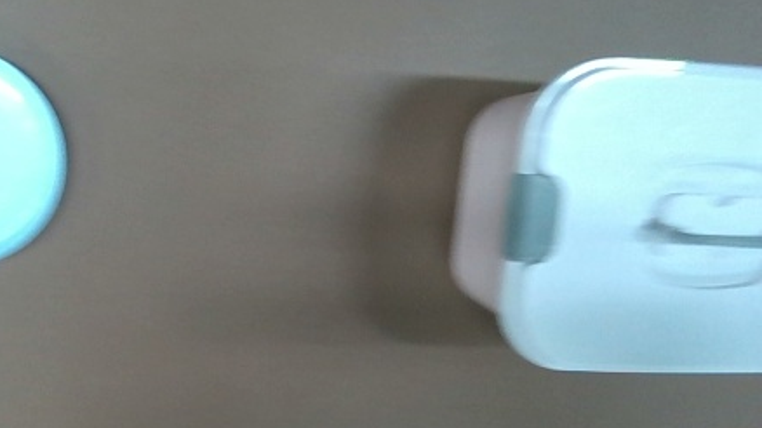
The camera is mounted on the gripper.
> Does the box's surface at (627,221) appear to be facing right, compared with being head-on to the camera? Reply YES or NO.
YES
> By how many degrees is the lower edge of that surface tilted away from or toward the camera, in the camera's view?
11° away.
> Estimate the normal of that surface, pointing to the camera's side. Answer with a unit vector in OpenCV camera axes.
(0.38, 0.14, -0.92)
